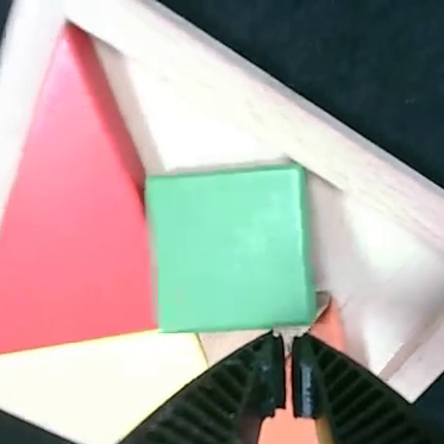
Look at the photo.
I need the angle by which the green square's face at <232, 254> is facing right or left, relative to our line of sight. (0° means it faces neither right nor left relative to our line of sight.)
16 degrees left.
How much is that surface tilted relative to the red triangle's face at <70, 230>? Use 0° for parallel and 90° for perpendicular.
9 degrees.
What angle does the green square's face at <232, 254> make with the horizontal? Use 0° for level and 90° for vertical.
8 degrees.
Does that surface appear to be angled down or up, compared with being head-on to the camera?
Down.
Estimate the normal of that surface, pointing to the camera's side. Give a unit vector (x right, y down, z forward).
(-0.29, 0.20, -0.94)
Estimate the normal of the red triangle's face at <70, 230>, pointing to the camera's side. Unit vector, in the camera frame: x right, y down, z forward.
(-0.24, 0.35, -0.91)
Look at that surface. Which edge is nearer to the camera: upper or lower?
The upper edge.
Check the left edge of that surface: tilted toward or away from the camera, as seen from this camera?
Away from the camera.
